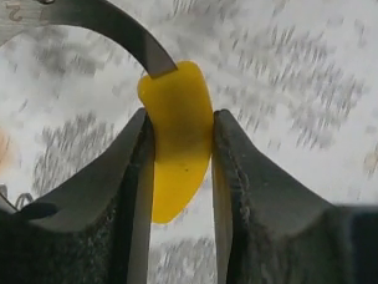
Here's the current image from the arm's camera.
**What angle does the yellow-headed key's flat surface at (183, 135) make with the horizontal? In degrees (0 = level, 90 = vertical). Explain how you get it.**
Normal (right, down, forward): (0.18, 0.70, -0.70)
Up: (0.04, 0.58, -0.81)
Result: 12°

